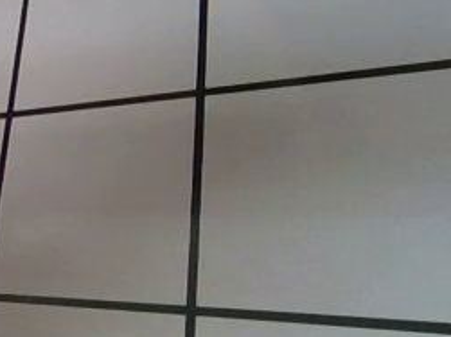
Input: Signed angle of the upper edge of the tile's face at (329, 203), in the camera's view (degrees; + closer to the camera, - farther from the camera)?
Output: -20
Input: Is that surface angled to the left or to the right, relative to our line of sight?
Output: Left
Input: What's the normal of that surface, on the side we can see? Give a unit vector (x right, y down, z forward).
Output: x=-0.25, y=-0.37, z=-0.90
